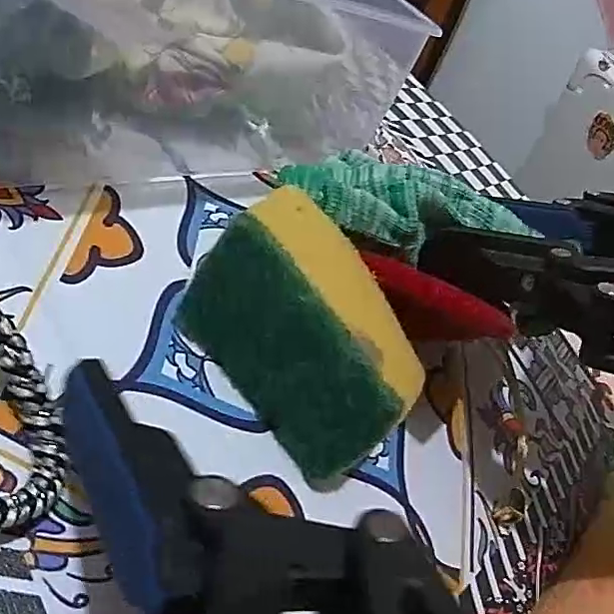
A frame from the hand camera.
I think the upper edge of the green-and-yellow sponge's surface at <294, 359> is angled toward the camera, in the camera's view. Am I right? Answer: yes
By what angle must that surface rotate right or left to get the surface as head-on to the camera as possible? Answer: turn it 30 deg right
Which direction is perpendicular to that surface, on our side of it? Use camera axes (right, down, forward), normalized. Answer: [-0.45, 0.30, -0.84]
